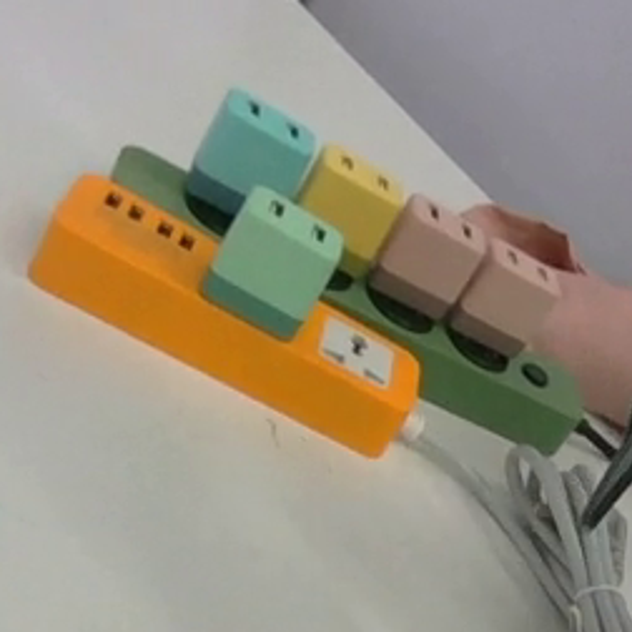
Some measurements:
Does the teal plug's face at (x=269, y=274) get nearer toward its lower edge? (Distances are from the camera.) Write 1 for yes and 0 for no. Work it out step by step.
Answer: Normal (right, down, forward): x=-0.10, y=0.45, z=-0.89
Result: 0
